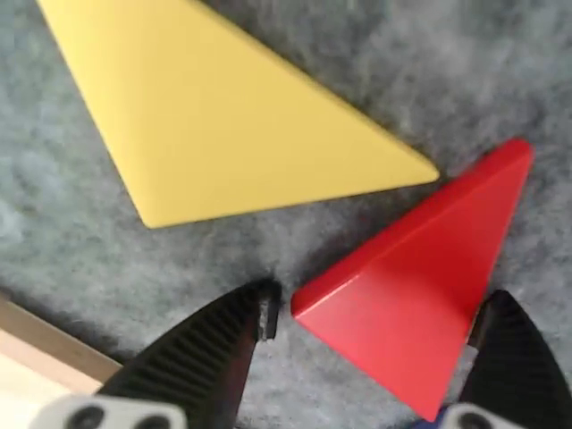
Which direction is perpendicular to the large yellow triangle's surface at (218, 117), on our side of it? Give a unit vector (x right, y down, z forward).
x=0.01, y=0.51, z=-0.86

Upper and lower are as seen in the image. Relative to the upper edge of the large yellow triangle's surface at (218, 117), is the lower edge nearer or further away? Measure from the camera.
further away

